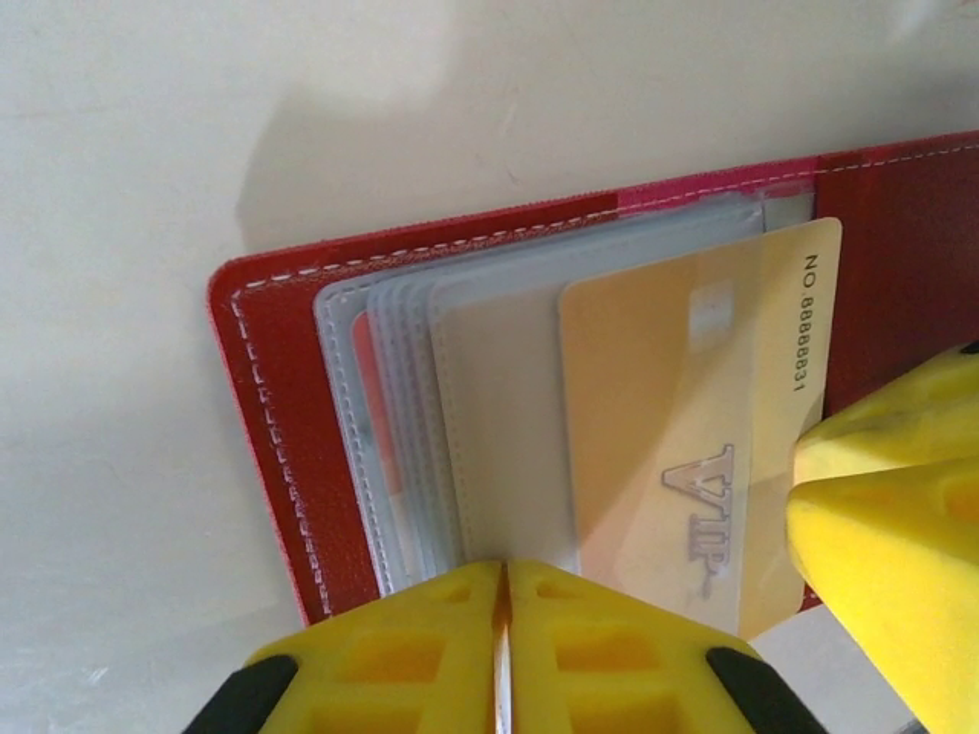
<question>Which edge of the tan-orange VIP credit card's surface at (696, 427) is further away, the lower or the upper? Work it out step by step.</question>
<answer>Normal (right, down, forward): [0.42, 0.30, -0.86]
Result: The lower edge</answer>
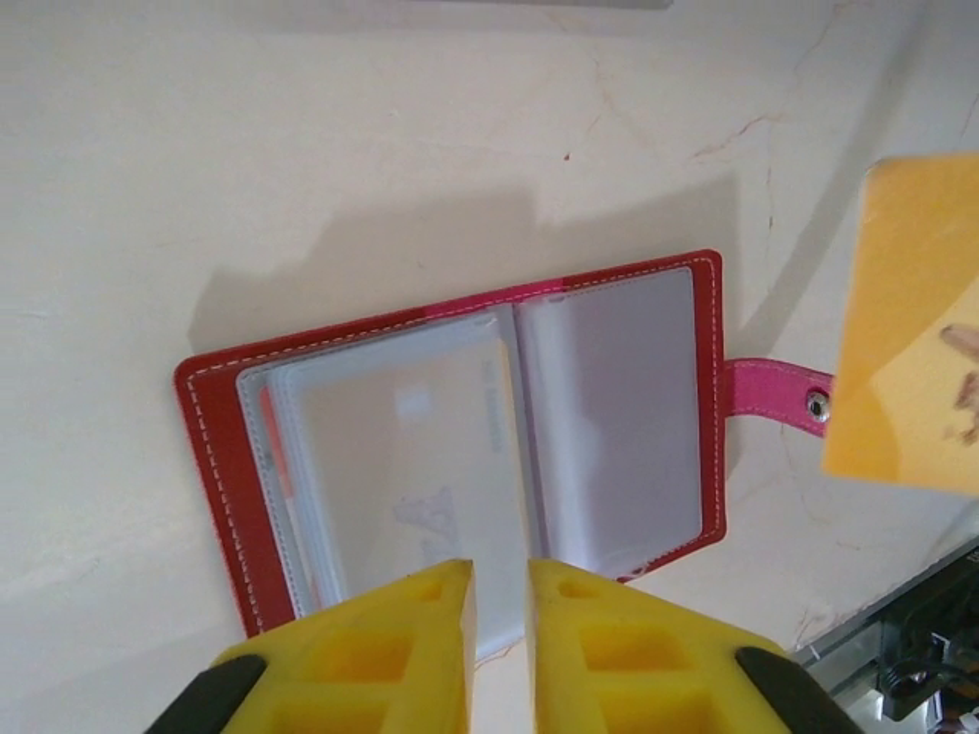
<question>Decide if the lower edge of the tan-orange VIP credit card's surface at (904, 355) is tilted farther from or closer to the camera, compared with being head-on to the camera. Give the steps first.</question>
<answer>Normal (right, down, forward): [-0.66, 0.23, -0.72]
Result: Farther from the camera</answer>
